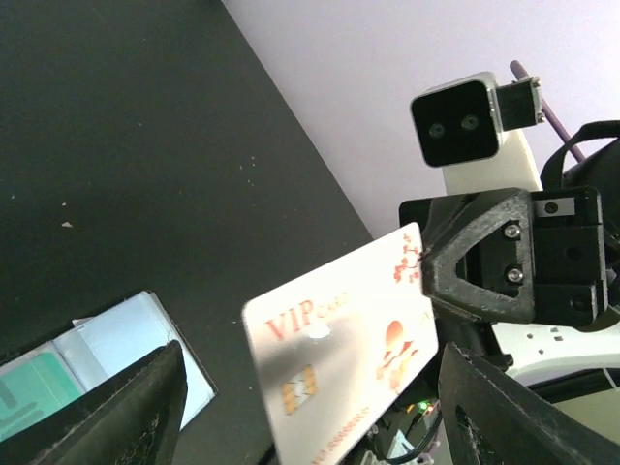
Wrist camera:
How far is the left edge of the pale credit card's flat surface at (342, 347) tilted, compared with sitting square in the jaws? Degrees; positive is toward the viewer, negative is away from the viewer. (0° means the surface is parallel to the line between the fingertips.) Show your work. Normal (right, down, forward): [0.73, -0.05, -0.68]
Line between the fingertips: [1.00, 0.00, -0.02]
Result: 48
